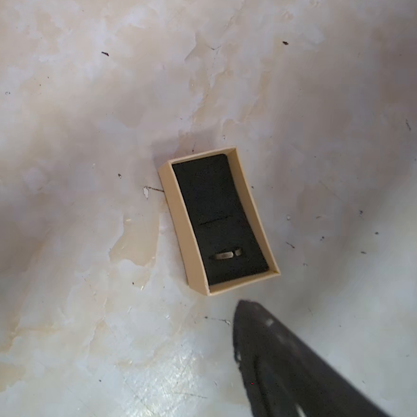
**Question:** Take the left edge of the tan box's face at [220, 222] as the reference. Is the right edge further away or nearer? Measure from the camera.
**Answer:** further away

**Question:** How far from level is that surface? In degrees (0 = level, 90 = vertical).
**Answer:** 1°

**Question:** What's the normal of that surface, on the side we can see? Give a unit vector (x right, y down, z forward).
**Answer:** x=0.40, y=-0.10, z=-0.91

